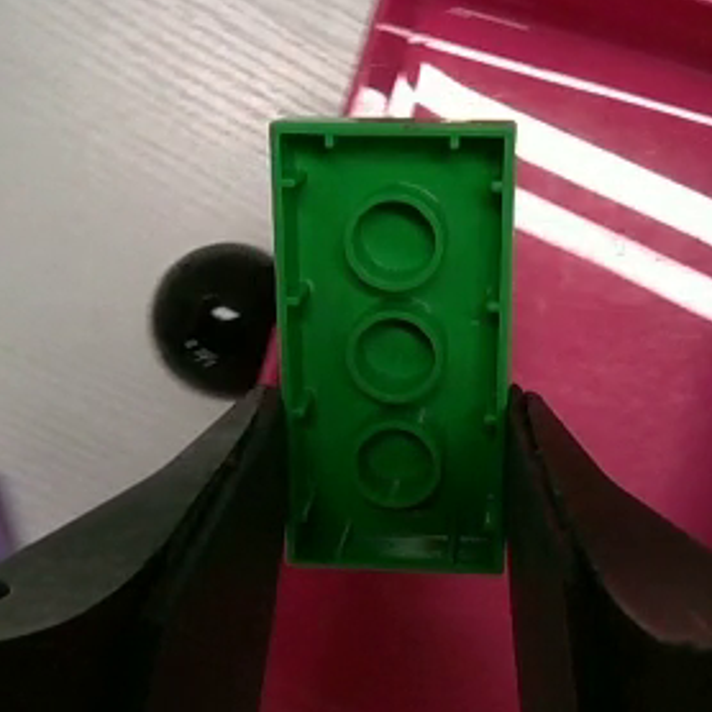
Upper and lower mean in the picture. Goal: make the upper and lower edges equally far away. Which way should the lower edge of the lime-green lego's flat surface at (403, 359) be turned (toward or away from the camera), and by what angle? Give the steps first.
Normal (right, down, forward): x=-0.15, y=0.23, z=-0.96
Result: turn it toward the camera by 14 deg
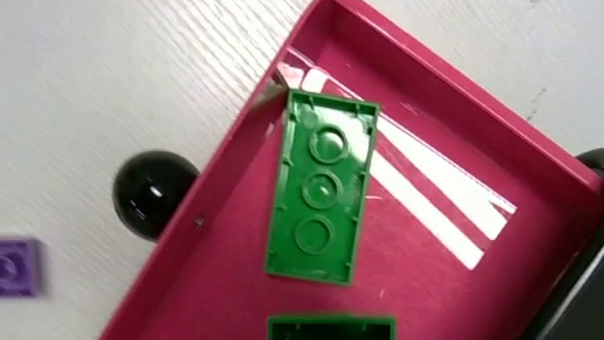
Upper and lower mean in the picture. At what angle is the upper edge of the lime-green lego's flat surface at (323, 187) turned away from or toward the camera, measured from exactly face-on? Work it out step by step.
Normal (right, down, forward): x=0.04, y=0.00, z=-1.00
Result: toward the camera by 2 deg
